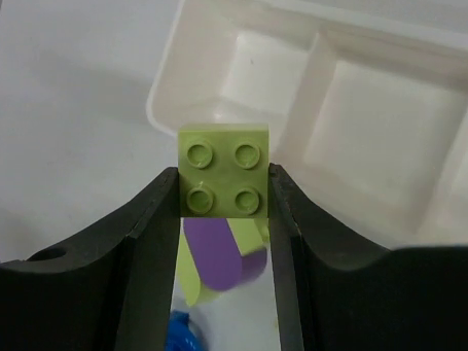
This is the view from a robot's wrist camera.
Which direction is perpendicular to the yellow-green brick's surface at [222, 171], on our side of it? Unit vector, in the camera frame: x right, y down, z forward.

x=-0.03, y=0.19, z=-0.98

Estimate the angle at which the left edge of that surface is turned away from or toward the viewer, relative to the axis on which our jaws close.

0 degrees

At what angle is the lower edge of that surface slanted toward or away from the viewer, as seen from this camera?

away by 10 degrees

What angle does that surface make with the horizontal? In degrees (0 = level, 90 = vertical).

36 degrees

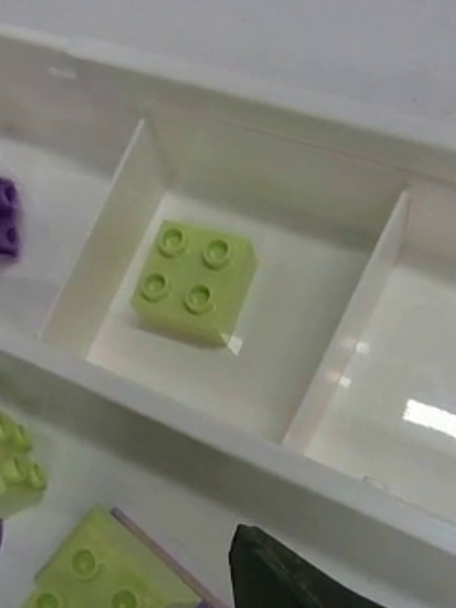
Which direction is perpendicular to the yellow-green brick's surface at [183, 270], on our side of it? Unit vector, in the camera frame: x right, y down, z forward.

x=-0.19, y=-0.31, z=-0.93

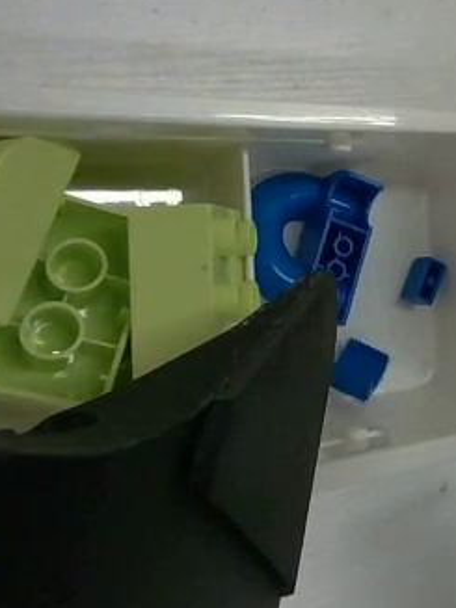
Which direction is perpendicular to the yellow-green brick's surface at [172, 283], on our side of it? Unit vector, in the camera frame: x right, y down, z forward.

x=-0.17, y=0.06, z=-0.98

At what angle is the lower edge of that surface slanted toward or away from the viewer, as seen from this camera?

away by 2 degrees

